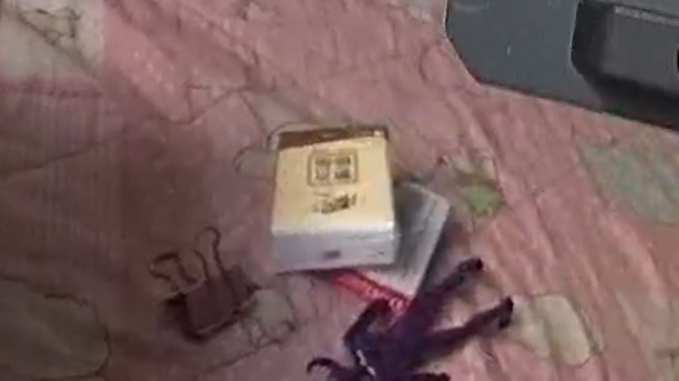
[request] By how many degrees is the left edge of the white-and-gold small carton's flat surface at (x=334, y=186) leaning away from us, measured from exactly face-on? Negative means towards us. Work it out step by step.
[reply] Normal (right, down, forward): (-0.03, -0.73, -0.68)
Result: 3
